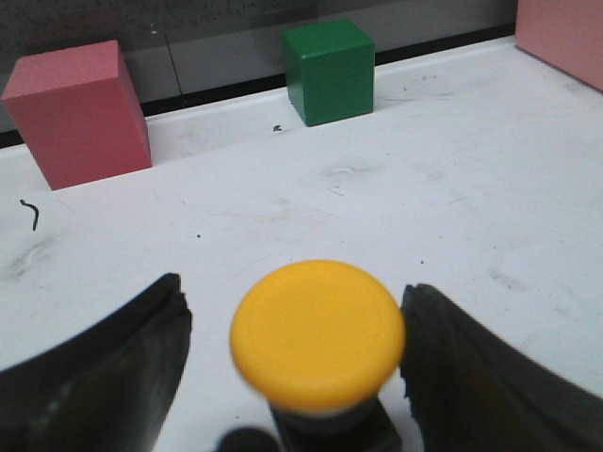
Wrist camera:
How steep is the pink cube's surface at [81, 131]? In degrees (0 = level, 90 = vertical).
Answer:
90 deg.
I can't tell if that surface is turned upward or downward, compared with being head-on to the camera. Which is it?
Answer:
Down.
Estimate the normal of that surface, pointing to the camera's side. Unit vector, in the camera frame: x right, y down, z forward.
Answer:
[0.30, 0.63, -0.72]
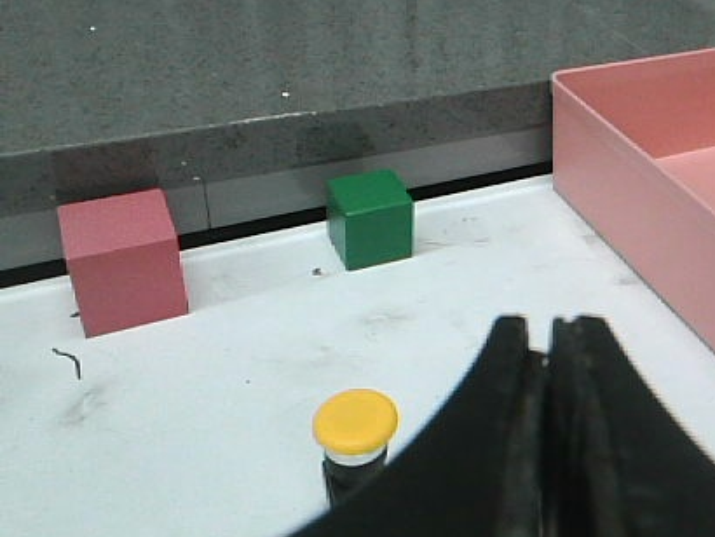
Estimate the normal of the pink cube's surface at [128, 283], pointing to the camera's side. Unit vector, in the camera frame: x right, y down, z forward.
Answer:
[0.32, 0.58, -0.75]
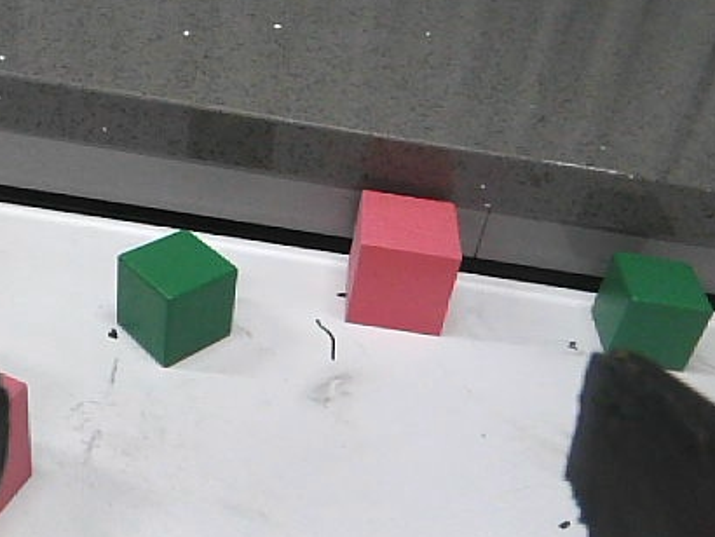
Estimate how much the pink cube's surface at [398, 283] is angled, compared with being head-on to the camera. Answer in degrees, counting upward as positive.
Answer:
-38
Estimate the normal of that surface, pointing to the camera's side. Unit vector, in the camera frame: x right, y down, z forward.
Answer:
[-0.03, 0.60, -0.80]
